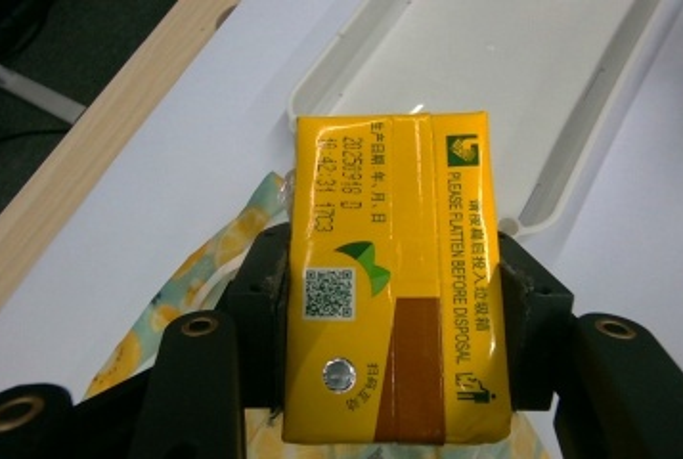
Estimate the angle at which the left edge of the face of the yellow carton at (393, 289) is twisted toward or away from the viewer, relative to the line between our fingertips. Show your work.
Normal (right, down, forward): x=-0.04, y=-0.24, z=-0.97
Line between the fingertips: x=1.00, y=0.01, z=-0.01
Result: away by 2 degrees

